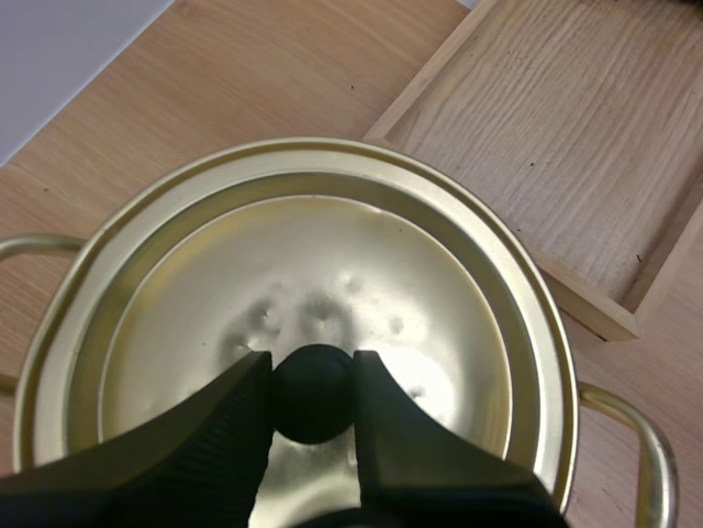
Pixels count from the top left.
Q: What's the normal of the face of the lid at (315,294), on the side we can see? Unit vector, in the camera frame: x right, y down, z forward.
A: [0.03, -0.15, -0.99]
